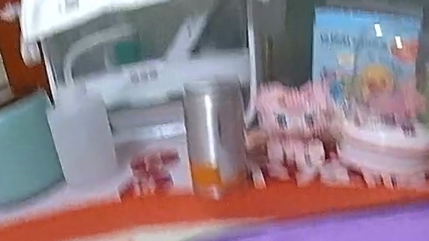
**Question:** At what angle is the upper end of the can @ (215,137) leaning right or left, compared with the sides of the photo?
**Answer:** left by 2 degrees

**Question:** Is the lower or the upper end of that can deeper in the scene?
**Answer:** lower

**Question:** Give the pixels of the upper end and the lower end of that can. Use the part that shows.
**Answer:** (213,80) and (217,195)

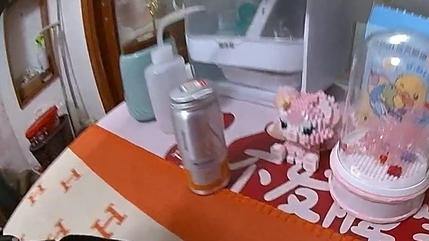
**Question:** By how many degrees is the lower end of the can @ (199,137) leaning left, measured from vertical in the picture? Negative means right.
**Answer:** -12

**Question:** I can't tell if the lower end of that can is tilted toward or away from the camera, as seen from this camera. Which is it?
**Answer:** away

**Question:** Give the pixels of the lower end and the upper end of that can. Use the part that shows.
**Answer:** (213,193) and (190,80)

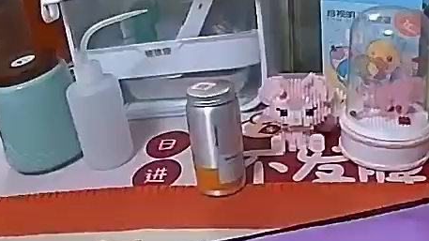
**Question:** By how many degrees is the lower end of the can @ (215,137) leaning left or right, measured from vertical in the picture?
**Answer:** right by 5 degrees

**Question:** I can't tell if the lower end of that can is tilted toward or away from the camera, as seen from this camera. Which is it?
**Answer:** away

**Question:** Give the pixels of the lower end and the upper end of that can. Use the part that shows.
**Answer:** (220,195) and (211,79)

